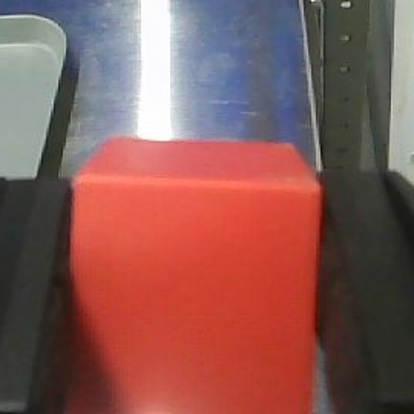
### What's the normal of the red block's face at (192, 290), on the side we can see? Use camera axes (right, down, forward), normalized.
[0.04, 0.33, -0.94]

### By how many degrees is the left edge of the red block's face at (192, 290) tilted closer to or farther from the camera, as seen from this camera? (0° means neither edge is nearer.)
2° closer to the camera

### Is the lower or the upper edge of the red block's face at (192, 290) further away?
the lower edge

